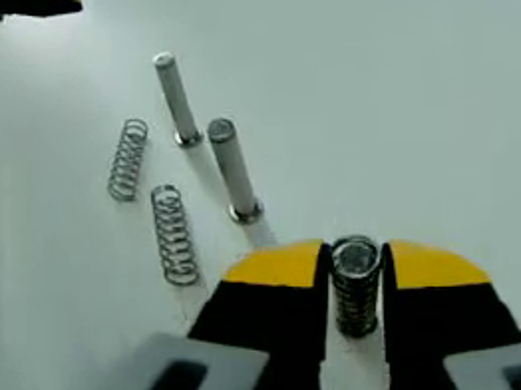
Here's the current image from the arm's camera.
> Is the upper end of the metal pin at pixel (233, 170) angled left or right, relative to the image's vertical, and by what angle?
left by 17°
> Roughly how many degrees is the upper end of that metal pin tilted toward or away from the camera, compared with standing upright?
0°
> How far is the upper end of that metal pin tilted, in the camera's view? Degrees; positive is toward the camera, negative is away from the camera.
49
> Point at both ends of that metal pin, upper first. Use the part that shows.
(218, 119) and (250, 222)
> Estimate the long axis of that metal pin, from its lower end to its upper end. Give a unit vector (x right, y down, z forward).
[-0.15, -0.60, -0.79]
